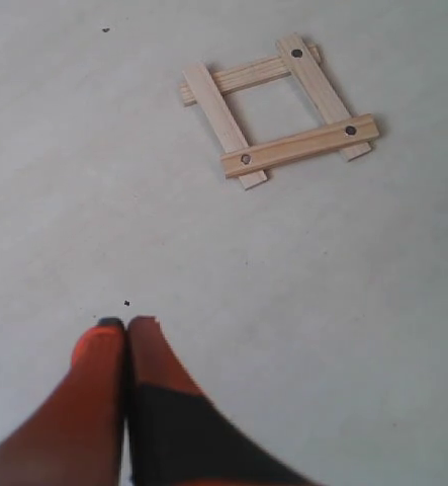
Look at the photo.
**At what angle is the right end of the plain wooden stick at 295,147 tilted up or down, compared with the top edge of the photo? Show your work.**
Ends: right 377,125; left 223,167
Result: up by 15 deg

